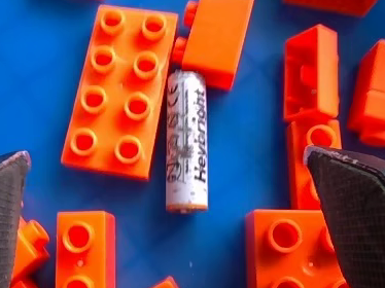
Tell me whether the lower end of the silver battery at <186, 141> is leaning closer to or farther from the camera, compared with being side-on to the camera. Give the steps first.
Ends: lower <185, 212>; upper <188, 71>
Axis, upper to lower (right, down, forward): x=-0.02, y=0.96, z=-0.27
Result: closer
